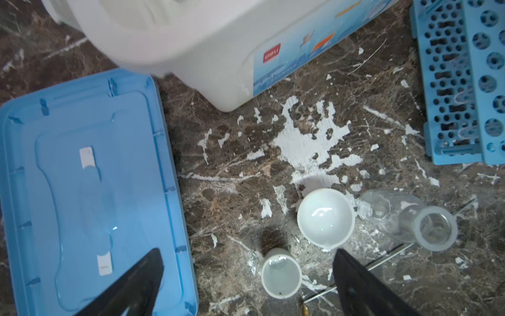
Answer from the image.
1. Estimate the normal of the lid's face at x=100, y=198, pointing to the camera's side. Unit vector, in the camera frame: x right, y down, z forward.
x=-0.04, y=-0.04, z=-1.00
